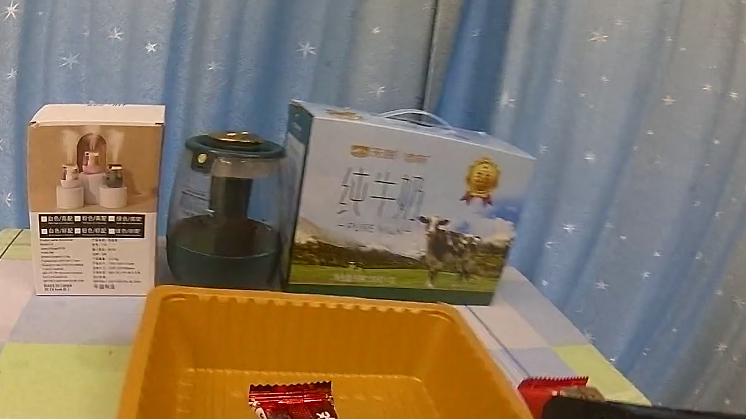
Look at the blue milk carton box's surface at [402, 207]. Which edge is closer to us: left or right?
The left edge.
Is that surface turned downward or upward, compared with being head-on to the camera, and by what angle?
20° downward.
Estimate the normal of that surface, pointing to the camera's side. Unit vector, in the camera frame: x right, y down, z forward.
[0.33, 0.32, -0.89]
